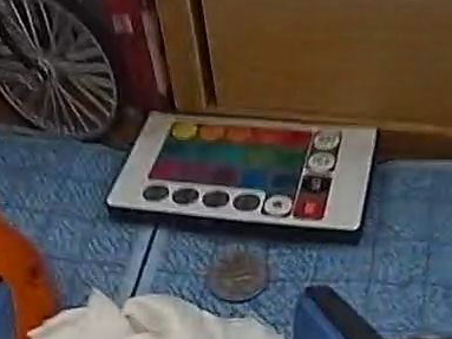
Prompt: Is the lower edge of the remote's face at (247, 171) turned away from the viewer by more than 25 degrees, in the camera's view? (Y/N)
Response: N

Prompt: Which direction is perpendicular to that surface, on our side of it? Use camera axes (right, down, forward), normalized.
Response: [-0.10, -0.74, -0.67]

